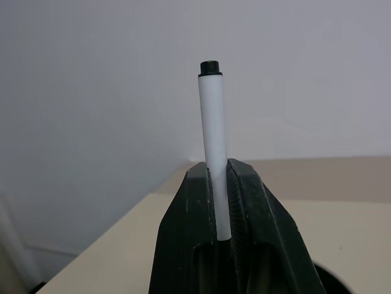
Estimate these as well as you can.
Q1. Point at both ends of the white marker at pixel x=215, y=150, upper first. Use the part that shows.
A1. x=207, y=61 and x=224, y=240

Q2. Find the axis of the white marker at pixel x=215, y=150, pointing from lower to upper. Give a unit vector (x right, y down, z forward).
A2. x=-0.10, y=-0.99, z=-0.05

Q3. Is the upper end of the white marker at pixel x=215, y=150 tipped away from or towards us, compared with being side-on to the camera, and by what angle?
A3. 5 deg towards

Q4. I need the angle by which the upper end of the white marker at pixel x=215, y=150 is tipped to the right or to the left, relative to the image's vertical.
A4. 5 deg left

